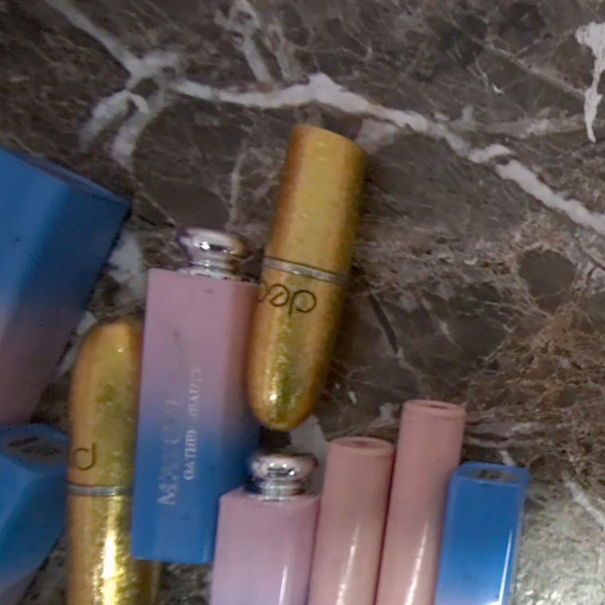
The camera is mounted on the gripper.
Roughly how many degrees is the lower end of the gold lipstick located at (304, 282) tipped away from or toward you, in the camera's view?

away from me by 2°

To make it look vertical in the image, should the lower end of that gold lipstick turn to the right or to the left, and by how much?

turn it to the right by 11°

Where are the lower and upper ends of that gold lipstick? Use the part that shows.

(274, 429) and (334, 133)

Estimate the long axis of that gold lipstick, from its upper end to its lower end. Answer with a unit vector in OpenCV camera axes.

x=-0.21, y=0.98, z=0.06

